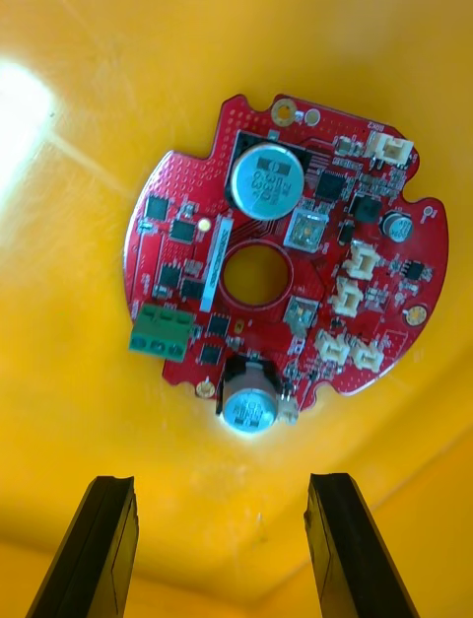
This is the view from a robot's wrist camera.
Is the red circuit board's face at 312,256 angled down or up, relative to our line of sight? down
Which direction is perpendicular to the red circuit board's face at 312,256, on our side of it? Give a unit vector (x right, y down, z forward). (0.01, 0.43, -0.90)
